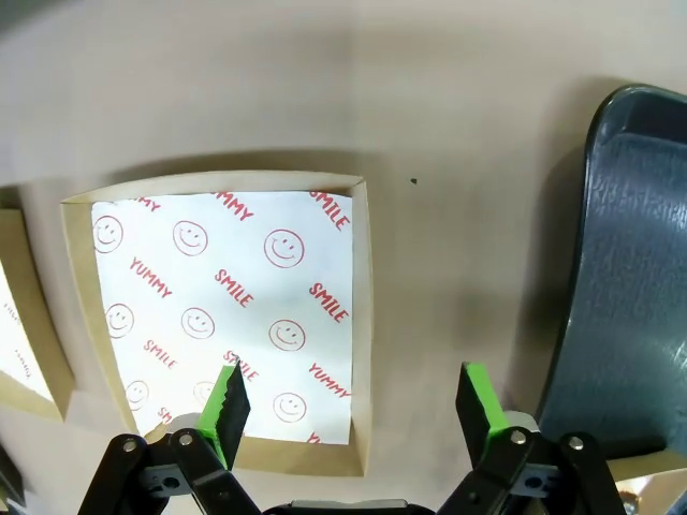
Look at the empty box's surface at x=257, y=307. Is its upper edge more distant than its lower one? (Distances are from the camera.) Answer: no
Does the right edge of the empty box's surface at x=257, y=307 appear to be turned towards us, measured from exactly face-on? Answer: yes
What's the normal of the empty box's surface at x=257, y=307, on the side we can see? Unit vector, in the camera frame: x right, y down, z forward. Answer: [-0.08, 0.34, -0.94]
